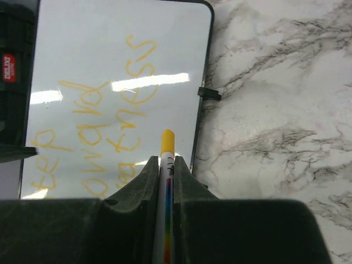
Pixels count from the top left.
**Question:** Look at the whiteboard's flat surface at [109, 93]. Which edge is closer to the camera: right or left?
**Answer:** the right edge

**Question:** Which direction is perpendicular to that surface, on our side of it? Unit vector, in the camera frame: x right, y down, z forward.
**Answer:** x=-0.11, y=0.03, z=-0.99

